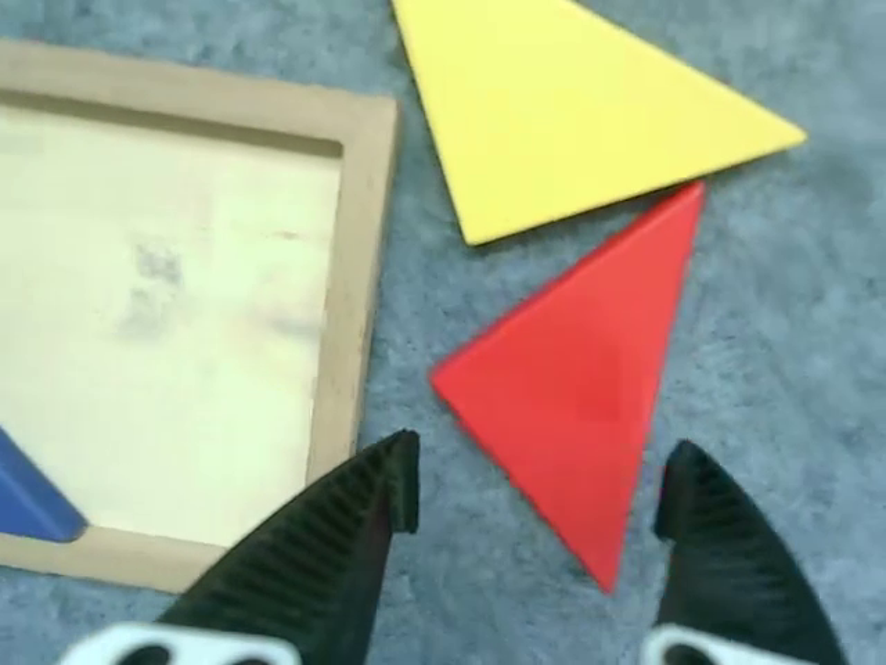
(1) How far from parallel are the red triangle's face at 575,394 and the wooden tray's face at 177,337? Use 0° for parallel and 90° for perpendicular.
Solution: 1°.
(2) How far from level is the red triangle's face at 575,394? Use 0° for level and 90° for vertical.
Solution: 1°.
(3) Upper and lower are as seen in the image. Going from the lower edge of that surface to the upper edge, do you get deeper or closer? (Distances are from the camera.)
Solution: Closer.
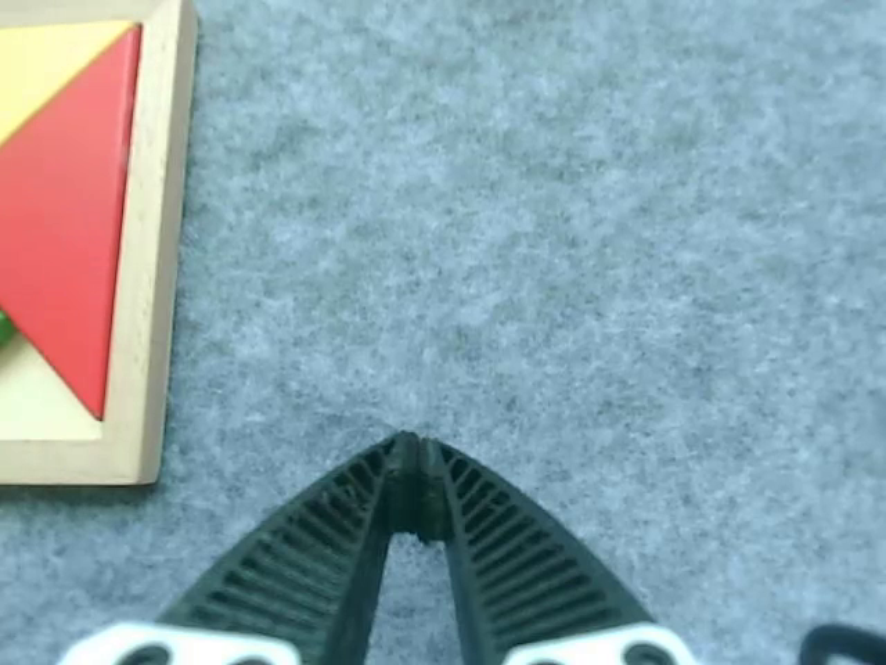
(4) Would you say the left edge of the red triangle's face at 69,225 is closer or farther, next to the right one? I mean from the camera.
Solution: Farther.
